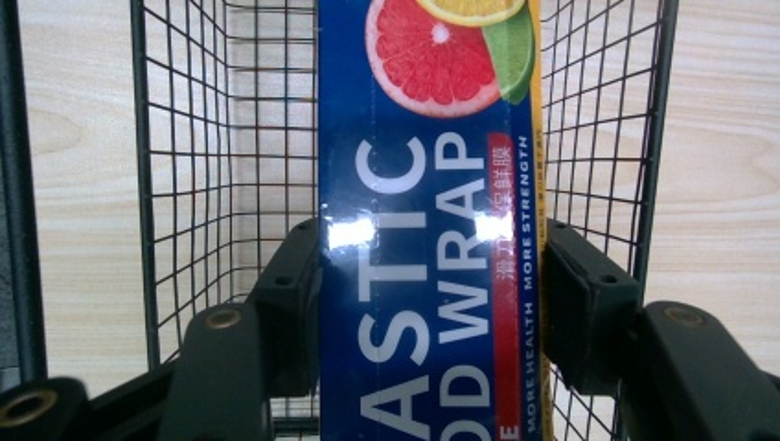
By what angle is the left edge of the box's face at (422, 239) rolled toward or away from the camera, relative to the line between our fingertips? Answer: 2° away.
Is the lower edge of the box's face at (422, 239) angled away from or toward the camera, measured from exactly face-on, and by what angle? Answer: 0°.
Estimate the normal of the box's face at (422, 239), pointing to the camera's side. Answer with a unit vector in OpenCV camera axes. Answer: (-0.03, -0.04, -1.00)
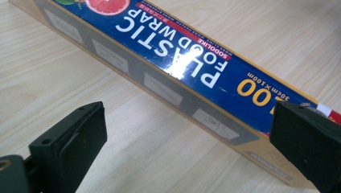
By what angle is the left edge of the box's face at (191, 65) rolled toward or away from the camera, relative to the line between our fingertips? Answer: 7° toward.
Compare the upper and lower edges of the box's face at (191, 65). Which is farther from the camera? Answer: Upper.
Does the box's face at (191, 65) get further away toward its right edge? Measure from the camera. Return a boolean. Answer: True
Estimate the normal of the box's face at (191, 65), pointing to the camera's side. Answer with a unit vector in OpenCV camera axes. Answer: (0.12, -0.32, -0.94)
